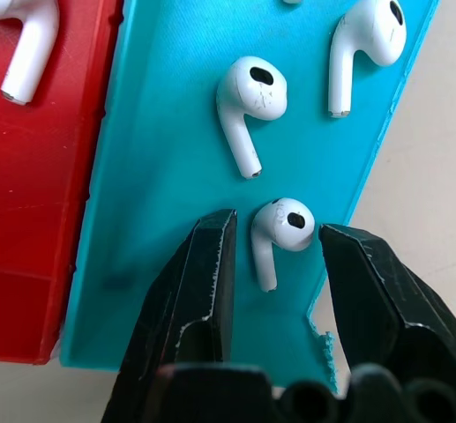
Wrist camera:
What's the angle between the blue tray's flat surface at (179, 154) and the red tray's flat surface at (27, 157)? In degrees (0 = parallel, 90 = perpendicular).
5°
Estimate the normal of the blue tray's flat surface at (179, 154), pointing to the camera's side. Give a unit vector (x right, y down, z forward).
x=0.14, y=0.29, z=-0.95
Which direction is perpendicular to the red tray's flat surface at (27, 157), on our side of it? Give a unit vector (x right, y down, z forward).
x=0.06, y=0.31, z=-0.95
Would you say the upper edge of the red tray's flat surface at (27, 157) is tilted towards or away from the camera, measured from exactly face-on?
towards
